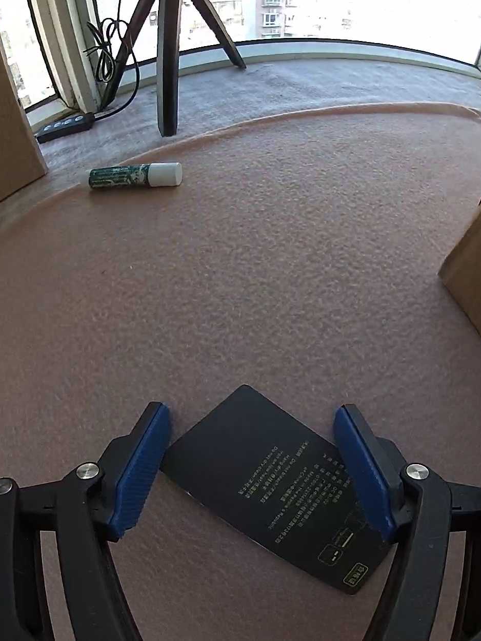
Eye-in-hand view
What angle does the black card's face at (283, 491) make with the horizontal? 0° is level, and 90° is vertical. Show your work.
Normal (right, down, forward): (-0.04, -0.45, -0.89)
Up: (-0.04, -0.46, -0.89)
Result: 0 degrees
